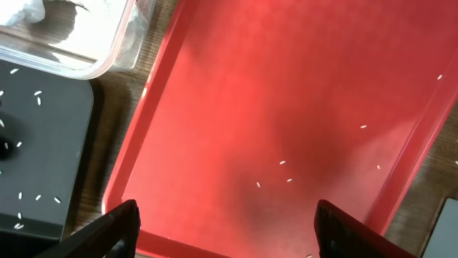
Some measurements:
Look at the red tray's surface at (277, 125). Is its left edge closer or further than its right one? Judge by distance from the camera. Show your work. Normal (right, down, forward): (0.12, 0.16, -0.98)
Result: Closer
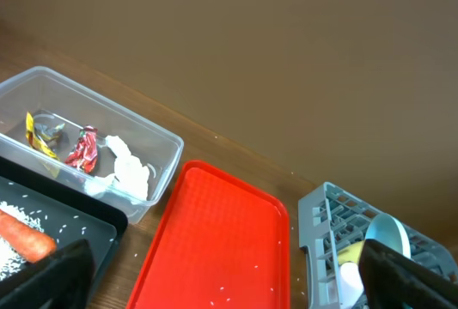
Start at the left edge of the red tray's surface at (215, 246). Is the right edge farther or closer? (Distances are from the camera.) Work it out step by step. Normal (right, down, forward): (0.46, -0.63, -0.62)
Result: Farther
